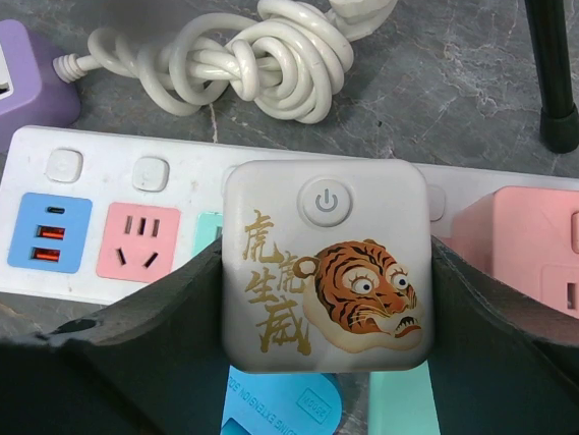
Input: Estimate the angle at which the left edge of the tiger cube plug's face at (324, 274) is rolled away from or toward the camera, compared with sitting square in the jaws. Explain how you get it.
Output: Normal (right, down, forward): (-0.10, -0.14, -0.99)
Line between the fingertips: (0.99, 0.00, -0.10)
Result: 0 degrees
